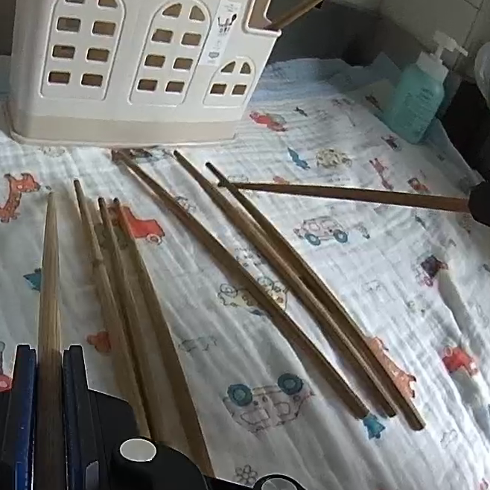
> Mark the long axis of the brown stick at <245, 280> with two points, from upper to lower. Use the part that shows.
<114, 150> and <364, 416>
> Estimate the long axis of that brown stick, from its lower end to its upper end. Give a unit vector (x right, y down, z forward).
x=-0.70, y=-0.68, z=0.24
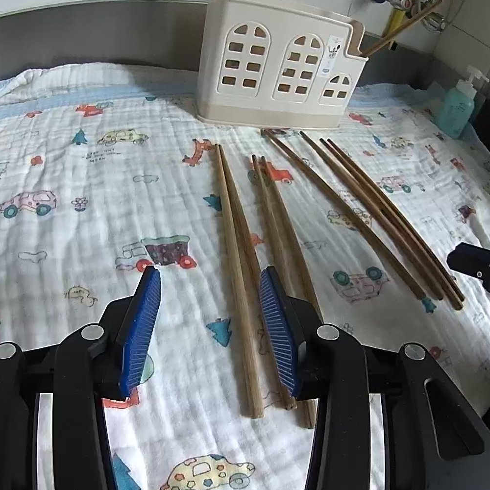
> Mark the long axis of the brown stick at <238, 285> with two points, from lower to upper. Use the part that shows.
<257, 418> and <217, 150>
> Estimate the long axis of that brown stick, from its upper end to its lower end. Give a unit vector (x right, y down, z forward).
x=0.16, y=0.83, z=-0.54
